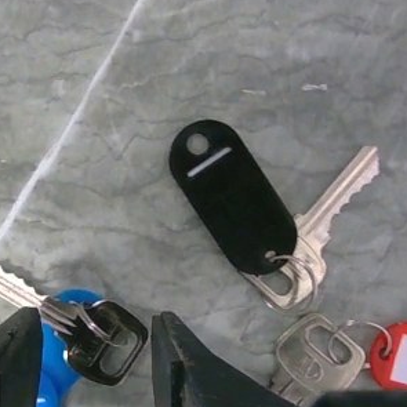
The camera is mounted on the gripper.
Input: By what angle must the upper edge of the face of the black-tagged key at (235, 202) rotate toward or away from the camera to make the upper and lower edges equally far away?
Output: 0 degrees
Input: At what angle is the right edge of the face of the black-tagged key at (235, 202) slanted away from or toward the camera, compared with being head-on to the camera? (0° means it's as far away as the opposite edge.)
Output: away from the camera by 8 degrees
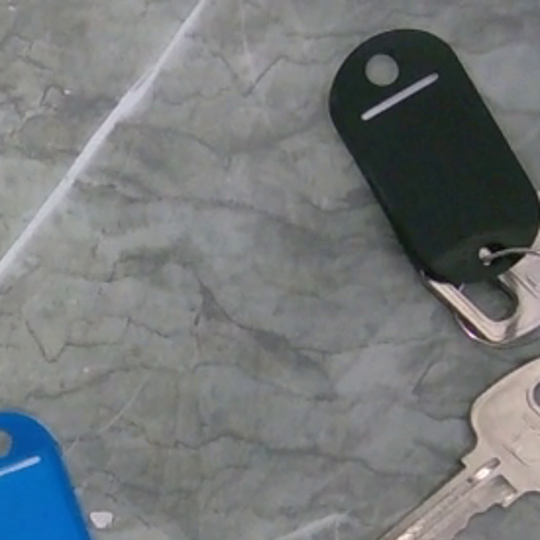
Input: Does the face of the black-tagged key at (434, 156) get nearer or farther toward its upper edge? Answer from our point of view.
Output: farther
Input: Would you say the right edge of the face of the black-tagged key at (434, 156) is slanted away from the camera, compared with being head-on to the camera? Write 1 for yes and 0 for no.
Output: 1
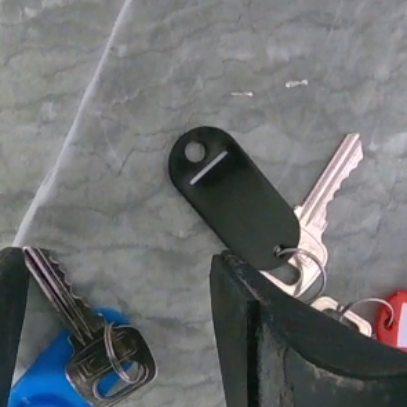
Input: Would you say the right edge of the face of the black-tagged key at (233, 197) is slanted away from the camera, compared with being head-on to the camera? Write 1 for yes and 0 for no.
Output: 1
